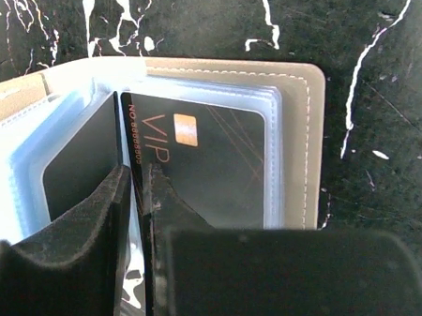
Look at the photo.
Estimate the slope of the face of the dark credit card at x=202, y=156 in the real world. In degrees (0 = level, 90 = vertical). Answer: 3°
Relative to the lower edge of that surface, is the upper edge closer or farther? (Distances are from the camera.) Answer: Closer
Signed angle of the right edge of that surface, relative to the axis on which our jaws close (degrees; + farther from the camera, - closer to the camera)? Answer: -28
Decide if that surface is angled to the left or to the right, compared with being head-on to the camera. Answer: Left
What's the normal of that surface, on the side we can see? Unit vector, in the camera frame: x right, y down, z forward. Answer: [-0.36, 0.54, -0.76]
